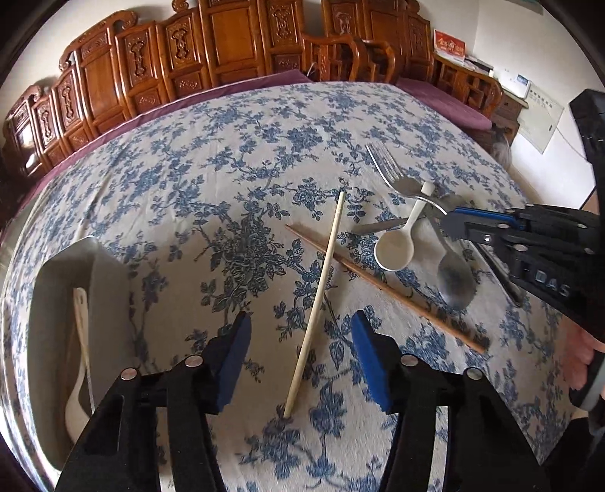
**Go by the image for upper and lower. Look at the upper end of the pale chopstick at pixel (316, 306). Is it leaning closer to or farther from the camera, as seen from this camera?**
Farther

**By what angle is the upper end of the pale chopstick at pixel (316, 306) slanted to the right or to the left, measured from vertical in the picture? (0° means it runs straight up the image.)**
14 degrees right

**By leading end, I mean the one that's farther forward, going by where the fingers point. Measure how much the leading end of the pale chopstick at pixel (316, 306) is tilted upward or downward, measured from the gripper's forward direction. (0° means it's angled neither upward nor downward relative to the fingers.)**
46 degrees up

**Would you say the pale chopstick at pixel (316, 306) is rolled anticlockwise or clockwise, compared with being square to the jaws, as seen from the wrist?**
Clockwise

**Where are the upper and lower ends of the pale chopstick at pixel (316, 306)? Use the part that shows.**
(343, 191) and (285, 418)

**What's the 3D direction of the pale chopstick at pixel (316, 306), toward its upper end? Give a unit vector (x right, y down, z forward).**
(0.25, -0.83, 0.50)

